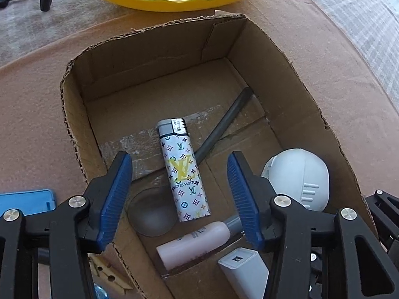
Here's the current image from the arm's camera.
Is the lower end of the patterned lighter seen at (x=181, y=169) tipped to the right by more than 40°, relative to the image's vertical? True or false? False
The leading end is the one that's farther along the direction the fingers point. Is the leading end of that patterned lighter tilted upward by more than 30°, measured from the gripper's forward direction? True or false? True
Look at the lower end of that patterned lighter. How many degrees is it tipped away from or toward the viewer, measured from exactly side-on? 15° toward
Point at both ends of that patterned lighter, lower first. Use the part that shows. (x=196, y=218) and (x=167, y=119)
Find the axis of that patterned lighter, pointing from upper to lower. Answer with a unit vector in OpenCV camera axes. [0.30, 0.91, -0.30]
